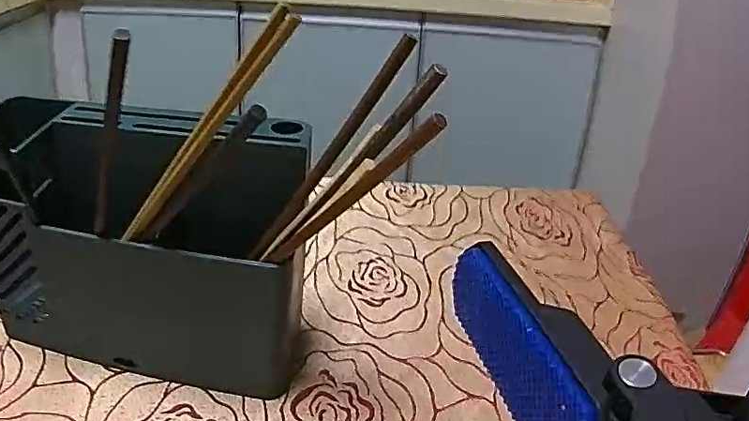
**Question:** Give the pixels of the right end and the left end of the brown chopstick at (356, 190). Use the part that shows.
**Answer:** (443, 115) and (267, 262)

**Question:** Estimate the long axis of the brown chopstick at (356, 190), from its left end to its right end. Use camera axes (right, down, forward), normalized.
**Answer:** [0.60, -0.46, -0.66]

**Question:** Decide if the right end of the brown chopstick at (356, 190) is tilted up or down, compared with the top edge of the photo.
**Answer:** Up.

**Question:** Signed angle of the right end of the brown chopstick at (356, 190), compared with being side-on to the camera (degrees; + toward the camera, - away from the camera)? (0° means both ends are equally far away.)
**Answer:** 43

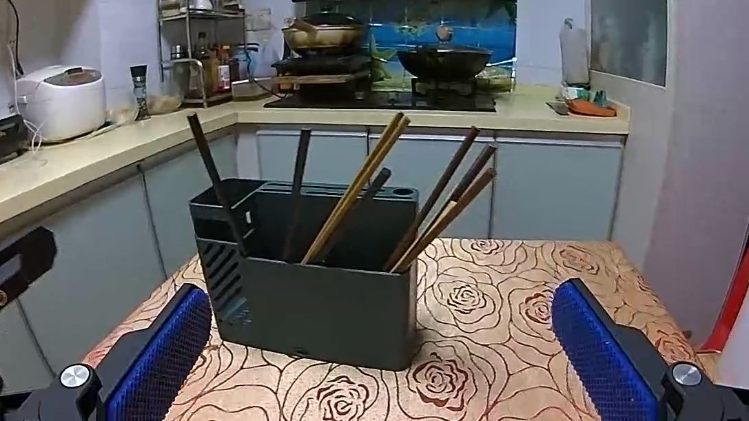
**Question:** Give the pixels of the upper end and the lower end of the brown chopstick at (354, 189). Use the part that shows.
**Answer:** (405, 114) and (303, 264)

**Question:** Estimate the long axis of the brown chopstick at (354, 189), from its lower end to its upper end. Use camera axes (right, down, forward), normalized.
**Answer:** [0.54, -0.76, -0.36]

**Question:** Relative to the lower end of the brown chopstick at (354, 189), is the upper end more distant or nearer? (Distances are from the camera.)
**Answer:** Nearer.

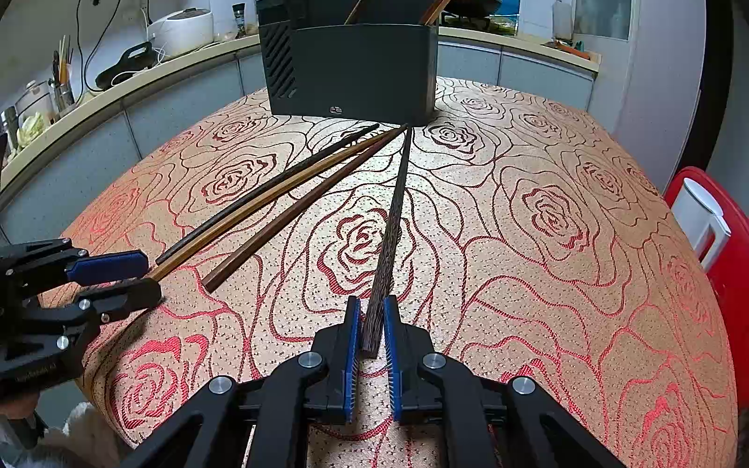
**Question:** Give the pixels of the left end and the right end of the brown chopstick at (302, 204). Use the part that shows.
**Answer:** (204, 288) and (407, 126)

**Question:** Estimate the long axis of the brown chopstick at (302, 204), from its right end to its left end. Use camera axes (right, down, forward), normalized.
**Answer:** [-0.51, 0.58, -0.63]

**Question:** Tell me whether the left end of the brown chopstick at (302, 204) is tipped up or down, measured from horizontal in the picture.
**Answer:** Down.

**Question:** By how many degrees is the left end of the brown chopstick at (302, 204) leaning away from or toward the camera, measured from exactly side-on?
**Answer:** 41° toward.

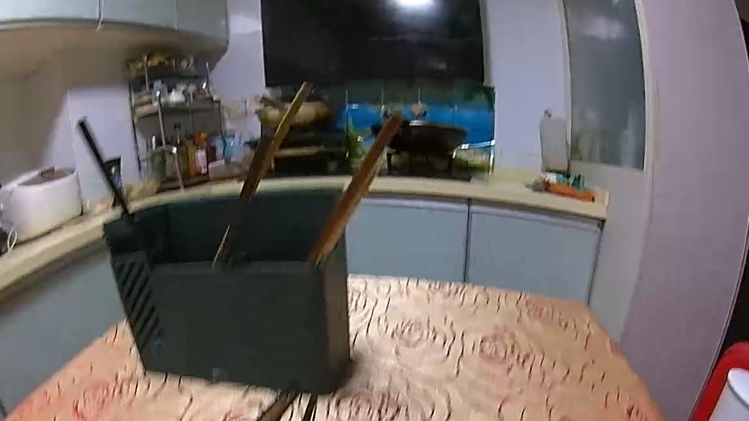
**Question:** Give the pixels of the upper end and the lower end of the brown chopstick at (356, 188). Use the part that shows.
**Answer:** (399, 113) and (315, 266)

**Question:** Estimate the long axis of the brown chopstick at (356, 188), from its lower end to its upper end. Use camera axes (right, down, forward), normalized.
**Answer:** [0.42, -0.70, -0.58]

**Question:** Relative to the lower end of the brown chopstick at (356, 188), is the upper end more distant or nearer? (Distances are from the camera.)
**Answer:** Nearer.

